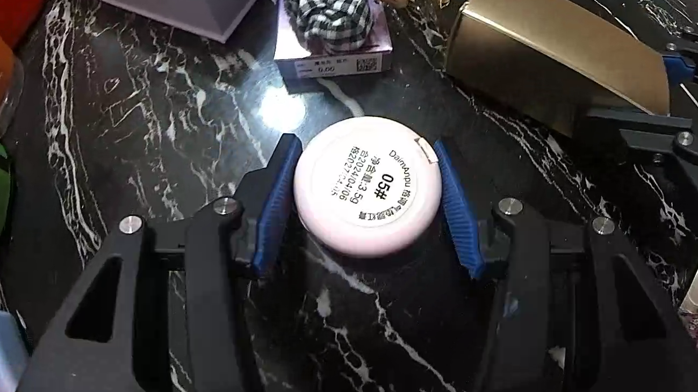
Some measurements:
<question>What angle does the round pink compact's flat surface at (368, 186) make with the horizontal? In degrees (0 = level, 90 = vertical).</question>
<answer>0°</answer>
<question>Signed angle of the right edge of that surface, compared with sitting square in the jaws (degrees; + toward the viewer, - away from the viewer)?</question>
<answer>0</answer>
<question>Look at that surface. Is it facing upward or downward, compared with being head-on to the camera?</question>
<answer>upward</answer>
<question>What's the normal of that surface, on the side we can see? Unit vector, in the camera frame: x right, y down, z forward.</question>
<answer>x=-0.03, y=-0.22, z=-0.98</answer>
